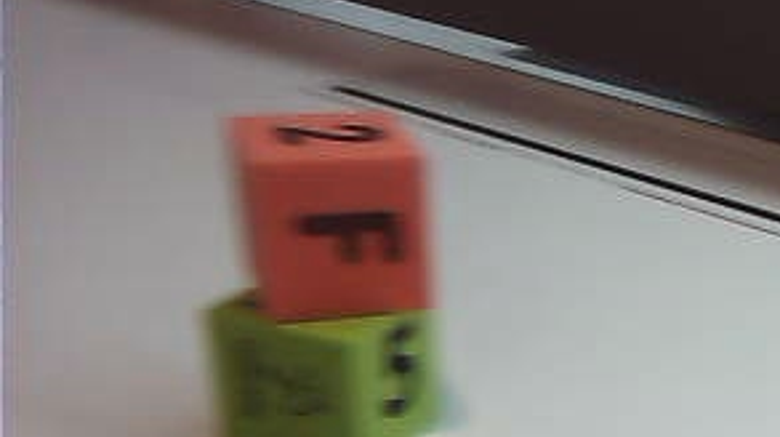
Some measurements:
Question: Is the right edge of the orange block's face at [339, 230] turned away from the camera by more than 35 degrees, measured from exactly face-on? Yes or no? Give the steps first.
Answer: Normal (right, down, forward): [0.27, 0.34, -0.90]
Result: no

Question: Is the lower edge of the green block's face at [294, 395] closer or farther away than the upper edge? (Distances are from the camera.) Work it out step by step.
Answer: Normal (right, down, forward): [-0.47, 0.29, -0.83]
Result: farther away

